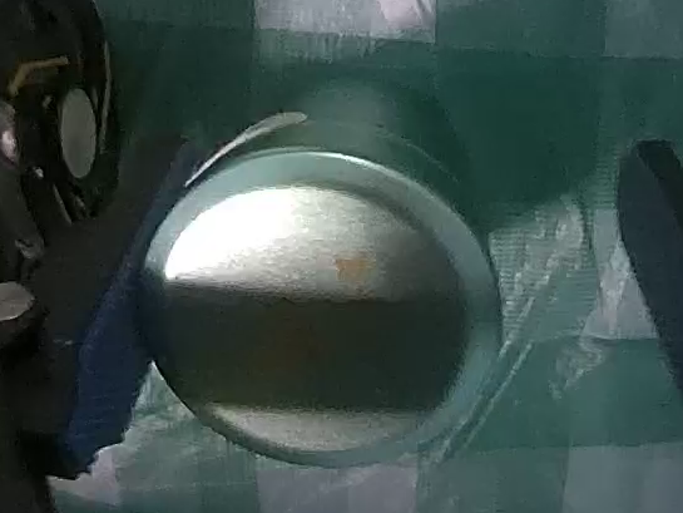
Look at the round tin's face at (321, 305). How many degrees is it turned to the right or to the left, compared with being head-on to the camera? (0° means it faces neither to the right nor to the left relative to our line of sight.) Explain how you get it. Normal (right, down, forward): (-0.12, 0.36, -0.92)
Result: Left by 9°.
